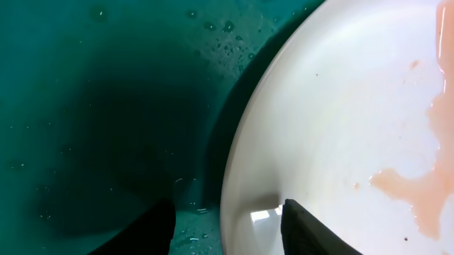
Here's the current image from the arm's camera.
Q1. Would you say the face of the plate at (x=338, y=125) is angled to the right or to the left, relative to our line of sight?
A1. right

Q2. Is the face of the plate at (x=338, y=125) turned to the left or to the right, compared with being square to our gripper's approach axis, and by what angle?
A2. right by 11 degrees

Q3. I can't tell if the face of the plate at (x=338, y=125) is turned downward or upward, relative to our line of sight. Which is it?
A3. down

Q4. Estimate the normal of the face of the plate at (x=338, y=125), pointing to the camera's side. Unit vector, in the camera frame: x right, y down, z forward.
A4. (0.18, 0.20, -0.96)

